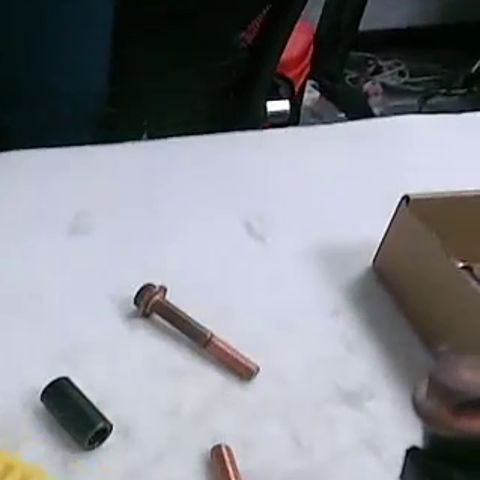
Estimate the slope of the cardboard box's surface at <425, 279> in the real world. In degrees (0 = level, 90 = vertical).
90 deg
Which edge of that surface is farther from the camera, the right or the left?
The left edge
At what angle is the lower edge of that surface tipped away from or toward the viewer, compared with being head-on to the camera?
4 deg away from the viewer
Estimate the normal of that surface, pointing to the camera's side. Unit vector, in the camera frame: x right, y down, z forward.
(-0.94, 0.03, -0.35)
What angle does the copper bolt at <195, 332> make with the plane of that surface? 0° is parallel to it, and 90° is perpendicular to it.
37 deg
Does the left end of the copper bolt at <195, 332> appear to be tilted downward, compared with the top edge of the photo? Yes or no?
No
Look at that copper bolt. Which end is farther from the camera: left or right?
The left end
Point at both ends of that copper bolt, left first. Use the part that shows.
<138, 289> and <255, 376>
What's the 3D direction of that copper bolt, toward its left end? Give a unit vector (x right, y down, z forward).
(-0.78, -0.53, 0.34)
